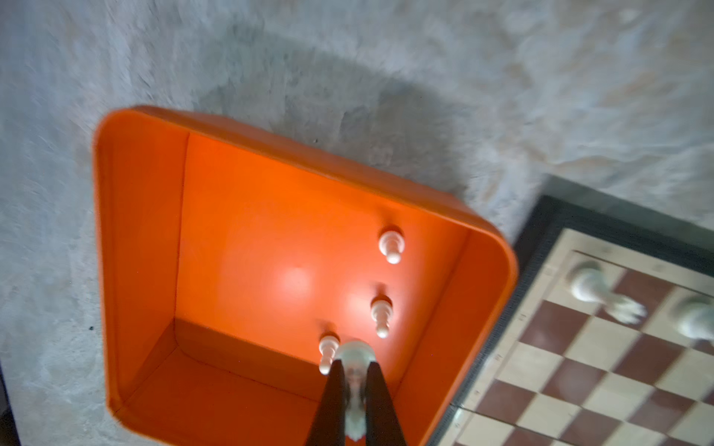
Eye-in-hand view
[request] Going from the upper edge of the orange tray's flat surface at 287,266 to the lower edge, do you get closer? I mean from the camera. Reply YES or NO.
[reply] NO
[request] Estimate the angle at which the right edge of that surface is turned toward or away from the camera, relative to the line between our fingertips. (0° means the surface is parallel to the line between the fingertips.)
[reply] 6° toward
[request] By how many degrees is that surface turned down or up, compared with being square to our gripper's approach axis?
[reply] 8° up
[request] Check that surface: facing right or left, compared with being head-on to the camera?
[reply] left
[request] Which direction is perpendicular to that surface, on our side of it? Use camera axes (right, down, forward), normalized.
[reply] (-0.08, 0.29, -0.95)
